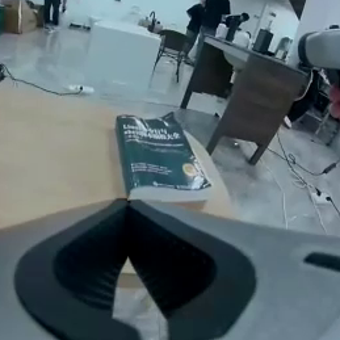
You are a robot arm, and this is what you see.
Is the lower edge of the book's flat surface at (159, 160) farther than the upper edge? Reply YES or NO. NO
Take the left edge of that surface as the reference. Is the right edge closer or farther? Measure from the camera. Farther.
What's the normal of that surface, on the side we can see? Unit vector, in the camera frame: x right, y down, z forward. (0.34, -0.68, -0.64)
